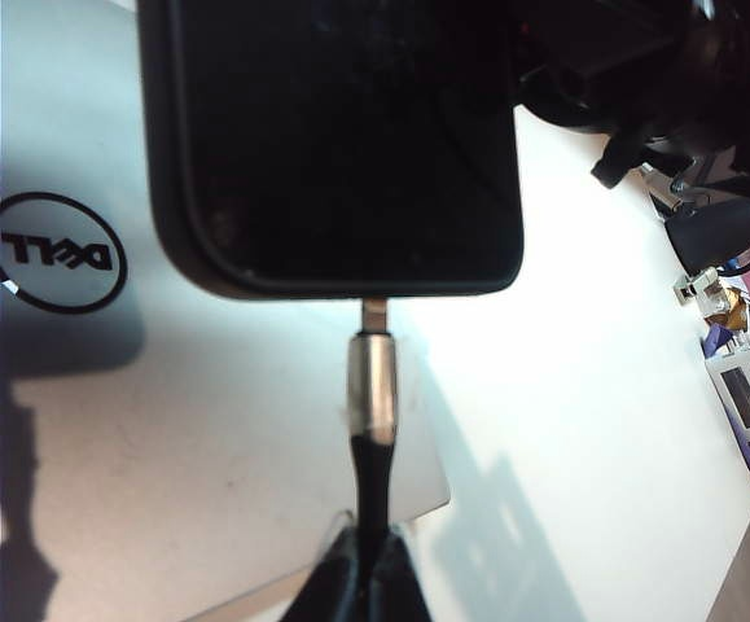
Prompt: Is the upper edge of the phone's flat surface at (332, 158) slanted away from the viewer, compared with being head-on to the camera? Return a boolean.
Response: True

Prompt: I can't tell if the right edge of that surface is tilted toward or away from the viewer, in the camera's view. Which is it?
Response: Away

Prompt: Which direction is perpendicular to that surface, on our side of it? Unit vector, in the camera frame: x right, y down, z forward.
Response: x=0.65, y=-0.08, z=-0.76

